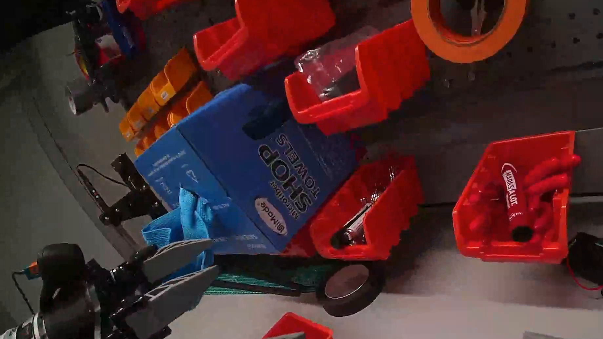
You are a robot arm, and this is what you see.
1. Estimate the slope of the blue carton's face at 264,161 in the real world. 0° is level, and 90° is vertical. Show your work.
Normal (right, down, forward): [0.61, -0.16, -0.77]
Up: [-0.48, -0.85, -0.21]
Result: 90 degrees.
